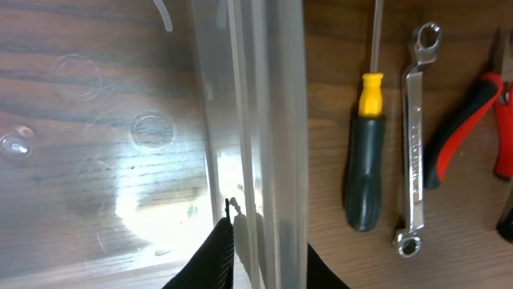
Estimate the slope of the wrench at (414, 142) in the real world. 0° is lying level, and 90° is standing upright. 4 degrees.
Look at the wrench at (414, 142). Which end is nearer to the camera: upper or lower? Upper.
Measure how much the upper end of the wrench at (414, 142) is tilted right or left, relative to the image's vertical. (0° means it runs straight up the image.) 1 degree right.
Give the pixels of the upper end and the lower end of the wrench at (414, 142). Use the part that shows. (415, 25) and (411, 259)
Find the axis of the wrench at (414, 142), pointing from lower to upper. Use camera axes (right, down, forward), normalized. x=-0.16, y=-0.95, z=-0.29
